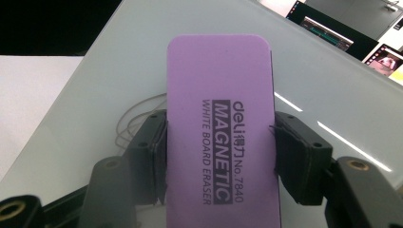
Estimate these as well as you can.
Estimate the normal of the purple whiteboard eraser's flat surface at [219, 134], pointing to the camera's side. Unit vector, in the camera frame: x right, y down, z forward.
[-0.03, -0.10, -0.99]
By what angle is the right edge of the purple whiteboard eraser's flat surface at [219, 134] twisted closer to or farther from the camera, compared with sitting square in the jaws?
Closer to the camera by 2°.
